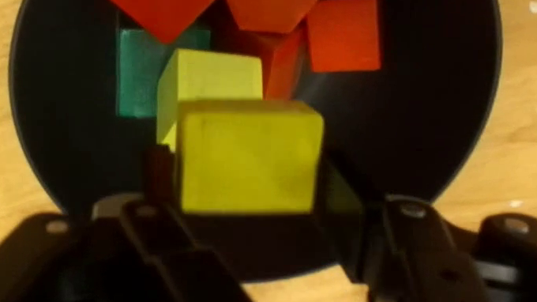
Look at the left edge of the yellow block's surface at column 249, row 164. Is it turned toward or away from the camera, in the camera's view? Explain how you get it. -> Normal (right, down, forward): [0.29, 0.19, -0.94]
Result: Toward.
